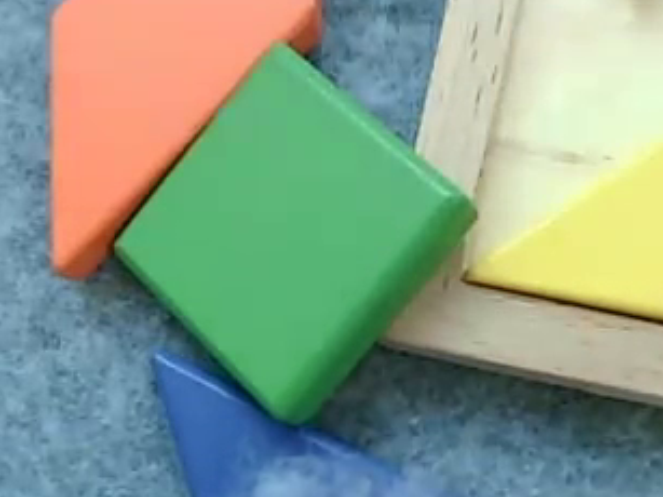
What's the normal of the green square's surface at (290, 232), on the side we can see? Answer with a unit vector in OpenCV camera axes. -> x=-0.39, y=-0.24, z=-0.89
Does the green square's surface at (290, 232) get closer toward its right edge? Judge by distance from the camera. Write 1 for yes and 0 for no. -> 1
